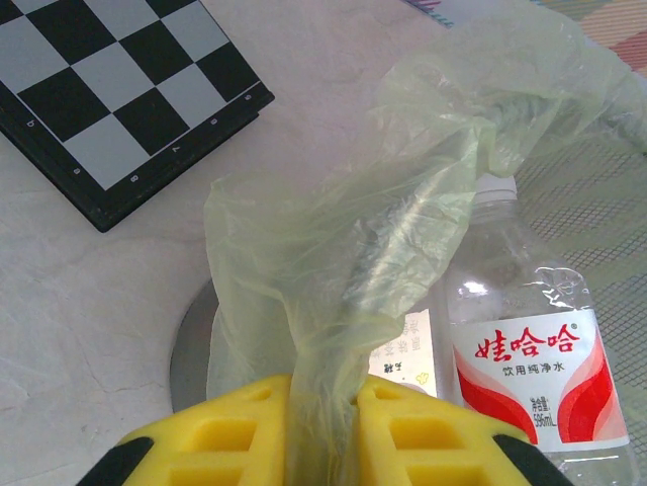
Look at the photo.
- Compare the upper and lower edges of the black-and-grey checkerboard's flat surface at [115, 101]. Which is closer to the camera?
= the lower edge
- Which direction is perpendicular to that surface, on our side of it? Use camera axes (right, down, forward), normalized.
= x=0.49, y=-0.10, z=-0.86
